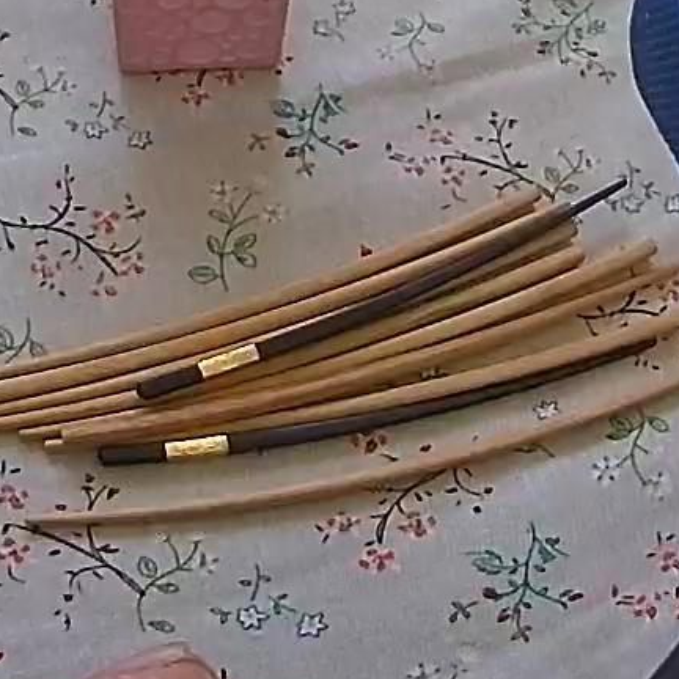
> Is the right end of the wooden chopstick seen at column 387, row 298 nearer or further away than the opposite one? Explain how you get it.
Ends: right column 625, row 176; left column 137, row 391
Axis, left to right (right, down, forward): (0.88, -0.39, 0.28)
Result: Further away.
